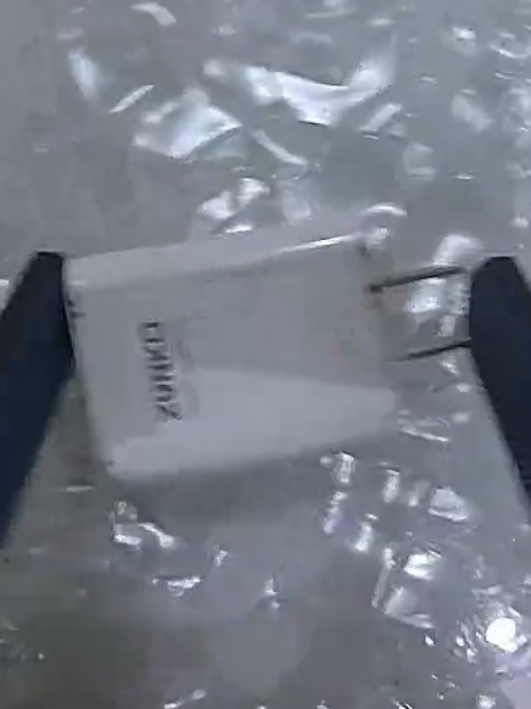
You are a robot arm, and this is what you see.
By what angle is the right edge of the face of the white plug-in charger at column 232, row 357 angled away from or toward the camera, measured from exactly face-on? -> 1 deg away
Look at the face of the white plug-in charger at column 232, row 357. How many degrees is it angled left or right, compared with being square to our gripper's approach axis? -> 5 deg right
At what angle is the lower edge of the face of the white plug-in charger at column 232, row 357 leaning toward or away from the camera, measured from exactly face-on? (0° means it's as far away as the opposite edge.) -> 4 deg away
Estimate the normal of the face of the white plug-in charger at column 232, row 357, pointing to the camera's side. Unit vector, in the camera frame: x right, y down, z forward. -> (0.06, 0.07, -1.00)
